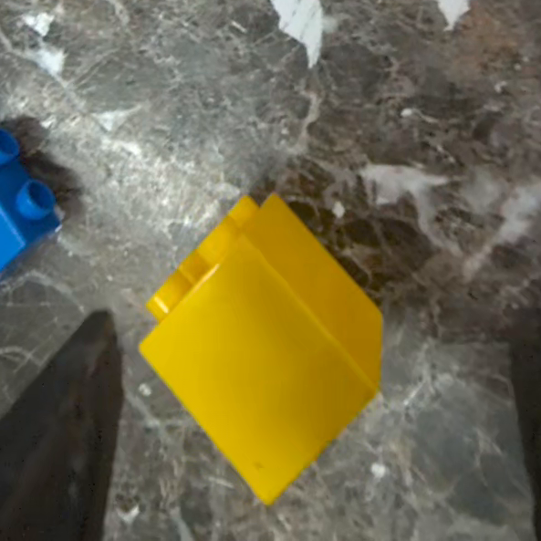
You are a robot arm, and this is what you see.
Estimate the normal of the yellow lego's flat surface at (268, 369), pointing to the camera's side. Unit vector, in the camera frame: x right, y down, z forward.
[-0.21, 0.33, -0.92]
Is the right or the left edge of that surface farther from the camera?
left
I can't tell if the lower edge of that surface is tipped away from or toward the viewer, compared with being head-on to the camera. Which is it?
away
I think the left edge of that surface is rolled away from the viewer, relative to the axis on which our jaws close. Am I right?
yep
